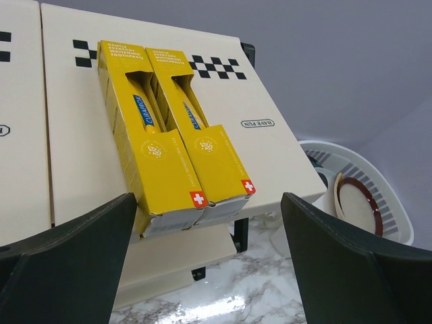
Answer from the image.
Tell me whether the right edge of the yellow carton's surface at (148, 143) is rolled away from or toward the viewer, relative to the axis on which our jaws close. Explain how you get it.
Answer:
Normal (right, down, forward): [0.37, -0.60, -0.71]
Line between the fingertips: [1.00, 0.00, -0.01]
Result: away from the viewer
